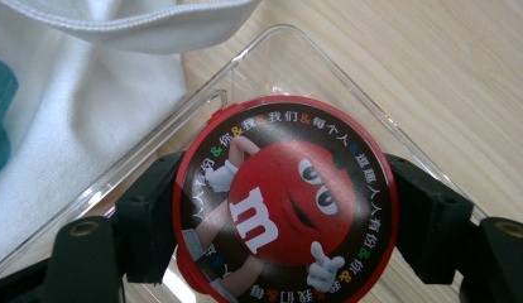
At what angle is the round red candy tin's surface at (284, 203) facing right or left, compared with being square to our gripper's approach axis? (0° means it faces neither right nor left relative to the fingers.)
2 degrees left.
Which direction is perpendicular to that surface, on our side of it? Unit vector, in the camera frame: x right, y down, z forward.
x=0.00, y=-0.09, z=-1.00
